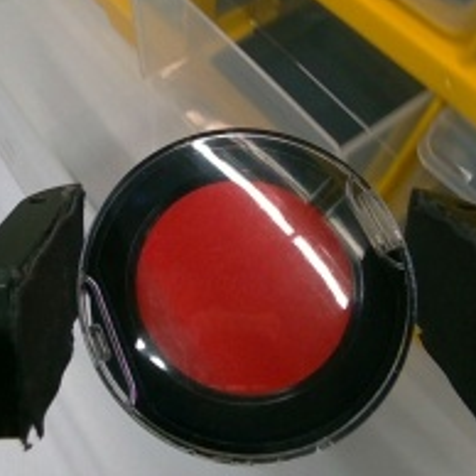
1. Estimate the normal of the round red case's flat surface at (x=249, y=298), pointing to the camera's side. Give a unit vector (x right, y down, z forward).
x=0.04, y=-0.27, z=-0.96
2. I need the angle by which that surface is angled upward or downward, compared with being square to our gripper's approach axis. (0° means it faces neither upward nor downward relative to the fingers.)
40 degrees up.
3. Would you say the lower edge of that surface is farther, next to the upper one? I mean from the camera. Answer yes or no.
No.
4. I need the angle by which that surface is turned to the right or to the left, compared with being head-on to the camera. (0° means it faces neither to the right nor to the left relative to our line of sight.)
4 degrees right.
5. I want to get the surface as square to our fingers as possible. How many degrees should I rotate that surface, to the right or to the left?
Turn it 4 degrees right.
